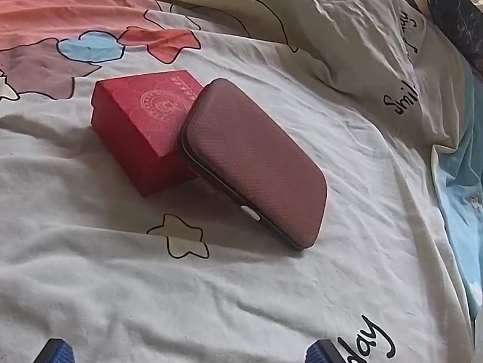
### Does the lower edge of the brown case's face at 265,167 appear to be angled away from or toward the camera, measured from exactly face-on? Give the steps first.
Normal (right, down, forward): [0.70, -0.25, -0.67]
Result: Toward.

